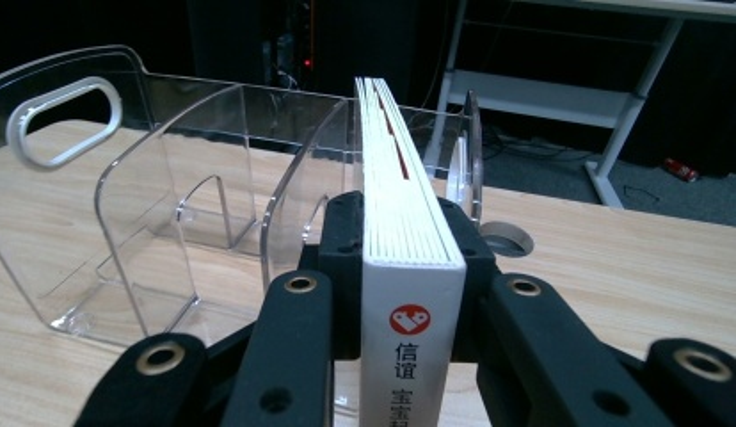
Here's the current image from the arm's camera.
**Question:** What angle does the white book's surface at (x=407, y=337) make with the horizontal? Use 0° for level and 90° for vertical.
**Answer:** 76 deg

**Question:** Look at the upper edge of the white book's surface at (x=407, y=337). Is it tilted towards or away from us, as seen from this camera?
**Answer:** towards

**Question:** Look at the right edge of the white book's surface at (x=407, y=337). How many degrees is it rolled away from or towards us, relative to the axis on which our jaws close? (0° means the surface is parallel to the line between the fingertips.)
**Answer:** away by 2 deg

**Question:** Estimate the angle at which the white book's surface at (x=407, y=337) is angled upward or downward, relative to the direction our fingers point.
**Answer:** down by 6 deg

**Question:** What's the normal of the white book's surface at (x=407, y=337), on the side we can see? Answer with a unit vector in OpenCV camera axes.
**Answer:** (0.06, 0.40, -0.92)

